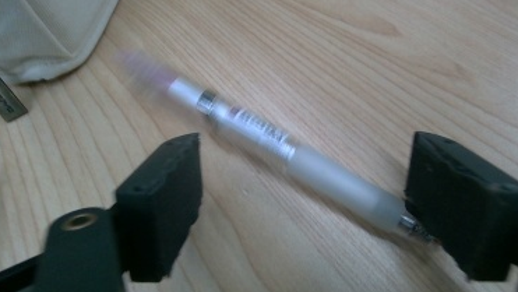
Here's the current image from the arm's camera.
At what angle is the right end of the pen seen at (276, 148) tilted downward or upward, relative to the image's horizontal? Downward by 31 deg
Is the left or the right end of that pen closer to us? The right end
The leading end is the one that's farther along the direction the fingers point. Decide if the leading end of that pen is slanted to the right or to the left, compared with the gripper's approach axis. To the left
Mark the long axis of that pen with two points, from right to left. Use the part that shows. (433, 241) and (123, 55)
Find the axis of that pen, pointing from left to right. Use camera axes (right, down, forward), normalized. x=0.77, y=0.48, z=-0.42
